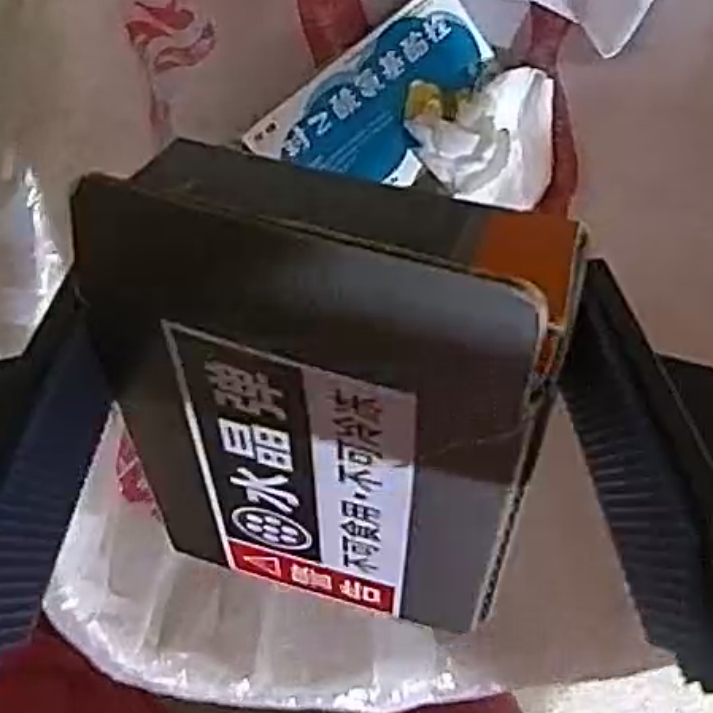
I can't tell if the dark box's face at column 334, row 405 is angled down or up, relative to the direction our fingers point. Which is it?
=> down
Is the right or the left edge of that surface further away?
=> left
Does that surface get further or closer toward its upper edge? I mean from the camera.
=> closer
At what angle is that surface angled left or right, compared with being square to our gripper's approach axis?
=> 17° left
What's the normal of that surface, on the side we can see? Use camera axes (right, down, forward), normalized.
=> [-0.26, 0.72, -0.64]
